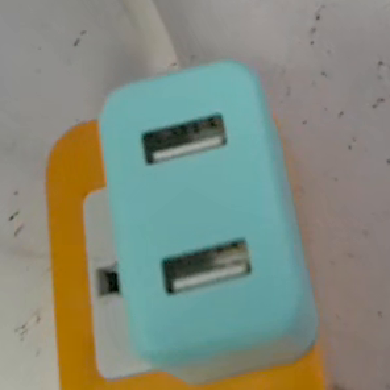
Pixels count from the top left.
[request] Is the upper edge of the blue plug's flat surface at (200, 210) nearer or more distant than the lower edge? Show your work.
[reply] Normal (right, down, forward): (-0.16, -0.21, -0.96)
Result: more distant
